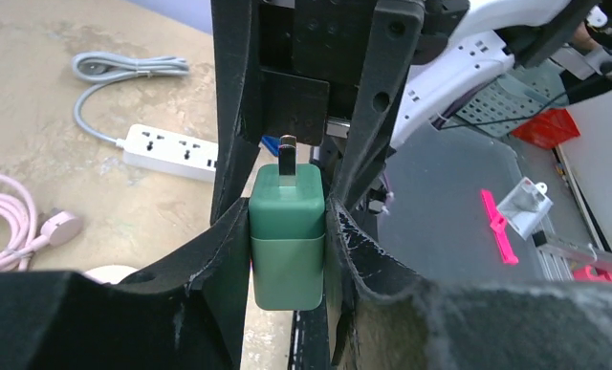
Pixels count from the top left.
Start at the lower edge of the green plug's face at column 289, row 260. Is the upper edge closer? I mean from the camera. yes
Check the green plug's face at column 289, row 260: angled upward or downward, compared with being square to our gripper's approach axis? up
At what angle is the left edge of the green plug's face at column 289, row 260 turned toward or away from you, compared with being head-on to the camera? 0°
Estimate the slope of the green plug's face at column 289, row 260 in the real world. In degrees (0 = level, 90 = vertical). 60°
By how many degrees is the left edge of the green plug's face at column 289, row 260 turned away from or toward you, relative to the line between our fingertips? toward by 2°
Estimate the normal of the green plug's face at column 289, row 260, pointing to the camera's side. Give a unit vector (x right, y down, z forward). [0.04, 0.40, -0.91]
